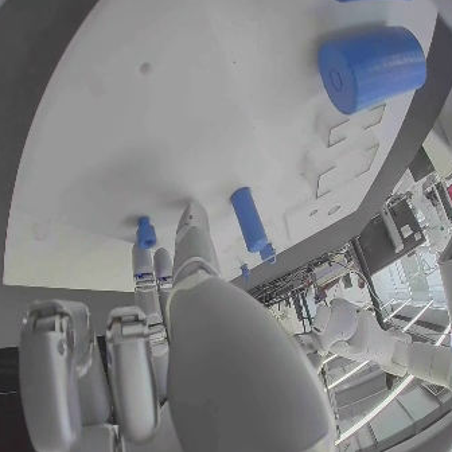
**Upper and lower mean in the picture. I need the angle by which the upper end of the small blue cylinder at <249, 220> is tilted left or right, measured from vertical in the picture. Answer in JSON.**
{"direction": "left", "degrees": 20}

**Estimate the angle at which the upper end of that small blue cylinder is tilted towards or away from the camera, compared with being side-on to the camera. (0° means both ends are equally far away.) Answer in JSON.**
{"direction": "away", "degrees": 31}

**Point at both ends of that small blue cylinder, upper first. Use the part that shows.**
<238, 189> and <260, 250>

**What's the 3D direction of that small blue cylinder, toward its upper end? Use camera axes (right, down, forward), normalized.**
(-0.30, -0.79, 0.53)

